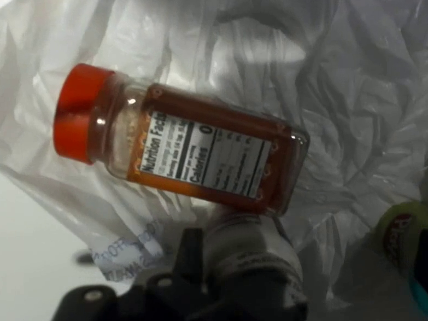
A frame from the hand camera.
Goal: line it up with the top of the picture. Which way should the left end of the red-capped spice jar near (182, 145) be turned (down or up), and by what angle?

Turn it 17° down.

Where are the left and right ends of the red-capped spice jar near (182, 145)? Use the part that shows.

(56, 107) and (298, 180)

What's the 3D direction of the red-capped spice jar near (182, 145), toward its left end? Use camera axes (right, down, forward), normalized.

x=-0.96, y=-0.29, z=0.00

